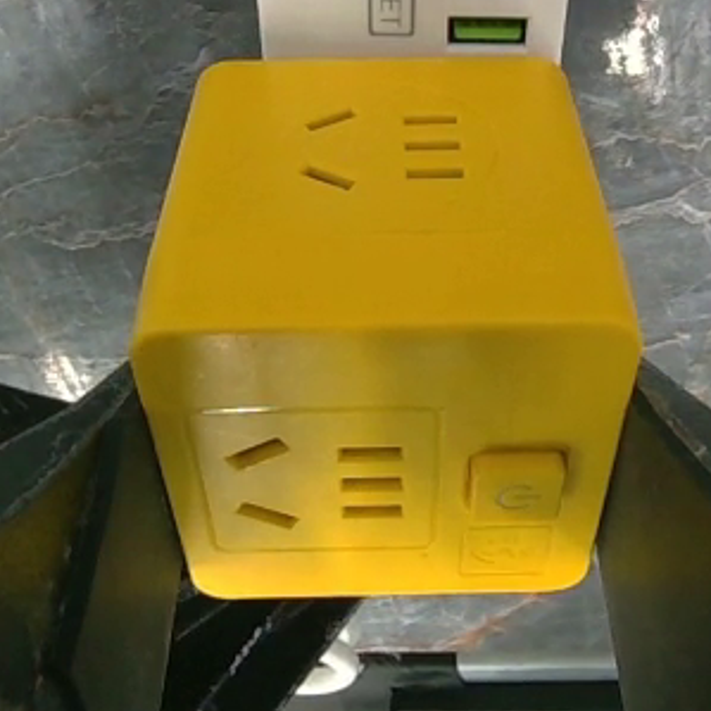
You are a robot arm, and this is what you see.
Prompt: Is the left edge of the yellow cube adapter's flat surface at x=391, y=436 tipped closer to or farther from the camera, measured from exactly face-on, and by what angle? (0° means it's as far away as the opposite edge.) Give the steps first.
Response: Normal (right, down, forward): (-0.03, 0.68, -0.73)
Result: 0°

